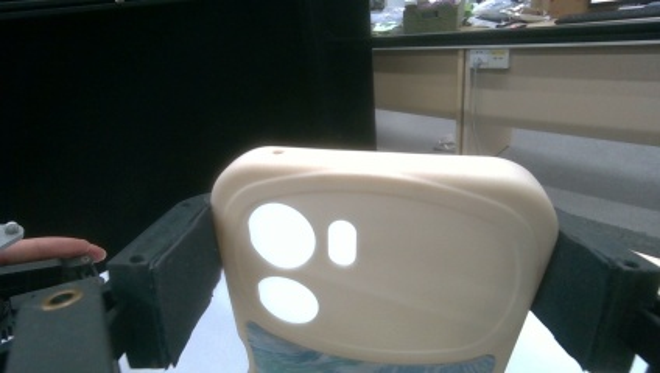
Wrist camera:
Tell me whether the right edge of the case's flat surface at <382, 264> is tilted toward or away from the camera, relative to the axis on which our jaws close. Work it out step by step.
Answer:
Normal (right, down, forward): x=-0.15, y=0.34, z=-0.93
Line between the fingertips: x=1.00, y=0.01, z=0.01
Result: Toward
